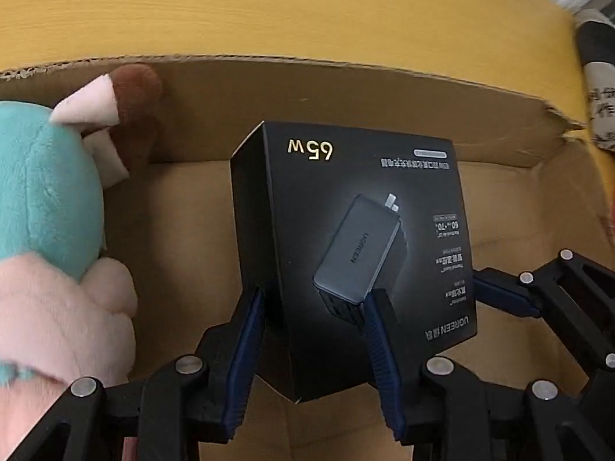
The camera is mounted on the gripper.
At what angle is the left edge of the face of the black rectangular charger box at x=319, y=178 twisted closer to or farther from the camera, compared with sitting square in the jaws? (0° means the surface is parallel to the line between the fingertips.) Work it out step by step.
Normal (right, down, forward): [0.49, -0.12, -0.87]
Line between the fingertips: [1.00, 0.01, 0.00]
Result: 29° closer to the camera
